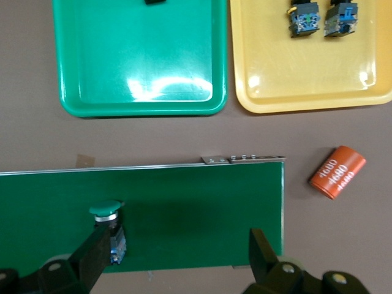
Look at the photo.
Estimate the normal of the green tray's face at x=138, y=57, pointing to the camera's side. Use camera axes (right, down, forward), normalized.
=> x=0.04, y=0.10, z=-0.99
